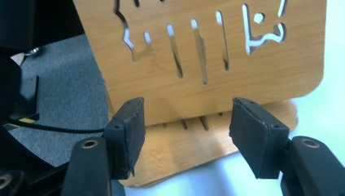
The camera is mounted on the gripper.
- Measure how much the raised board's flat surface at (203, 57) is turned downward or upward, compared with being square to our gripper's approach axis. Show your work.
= Normal (right, down, forward): x=-0.08, y=0.35, z=-0.93
Fingers: x=0.00, y=-0.31, z=0.95
Result: 3 degrees down.
